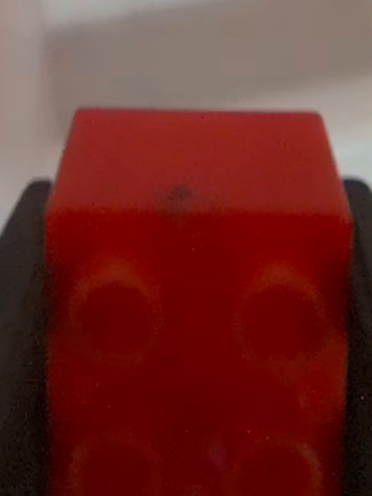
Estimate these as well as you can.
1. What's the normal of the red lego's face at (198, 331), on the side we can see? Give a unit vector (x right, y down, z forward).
x=0.02, y=0.48, z=-0.87
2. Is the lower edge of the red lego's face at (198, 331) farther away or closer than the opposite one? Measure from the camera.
farther away
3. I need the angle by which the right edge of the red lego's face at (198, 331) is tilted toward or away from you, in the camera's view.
2° away
